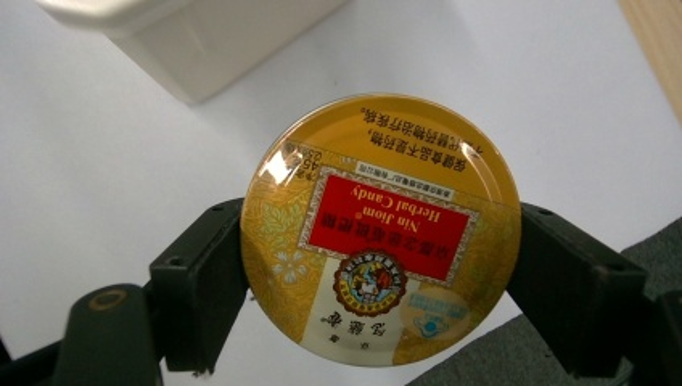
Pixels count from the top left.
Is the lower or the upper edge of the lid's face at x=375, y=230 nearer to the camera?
the upper edge
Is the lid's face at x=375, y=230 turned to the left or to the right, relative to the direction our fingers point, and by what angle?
1° to the right
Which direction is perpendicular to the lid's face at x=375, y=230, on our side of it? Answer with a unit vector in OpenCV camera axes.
x=0.02, y=0.16, z=-0.99
